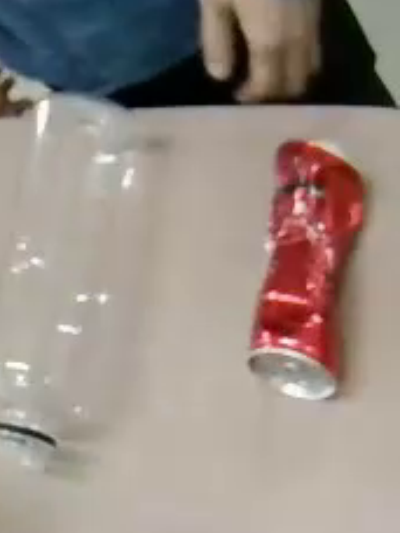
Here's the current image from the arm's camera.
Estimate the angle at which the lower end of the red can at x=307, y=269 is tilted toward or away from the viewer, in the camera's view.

toward by 27°

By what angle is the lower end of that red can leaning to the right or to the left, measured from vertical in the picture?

left by 10°

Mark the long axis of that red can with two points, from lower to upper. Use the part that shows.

x=281, y=393 and x=324, y=143

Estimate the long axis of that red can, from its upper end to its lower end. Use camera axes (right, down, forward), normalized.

[-0.24, 0.88, -0.42]

